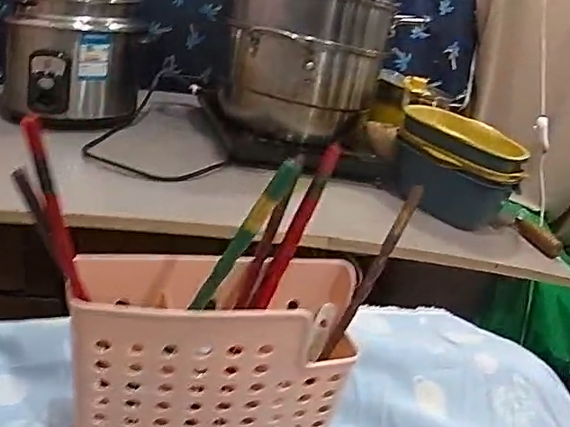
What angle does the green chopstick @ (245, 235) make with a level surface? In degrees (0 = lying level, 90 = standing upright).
68 degrees
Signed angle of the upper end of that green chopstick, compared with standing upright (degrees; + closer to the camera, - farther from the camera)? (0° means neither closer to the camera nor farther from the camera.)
-6
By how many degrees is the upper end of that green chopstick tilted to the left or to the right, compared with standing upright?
21 degrees to the right
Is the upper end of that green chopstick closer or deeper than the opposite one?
closer
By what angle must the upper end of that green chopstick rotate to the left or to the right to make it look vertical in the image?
turn it 34 degrees to the left
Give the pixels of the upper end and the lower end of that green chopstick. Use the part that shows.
(296, 159) and (192, 311)
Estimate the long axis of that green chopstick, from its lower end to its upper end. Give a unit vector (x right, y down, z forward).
[0.56, -0.78, -0.27]
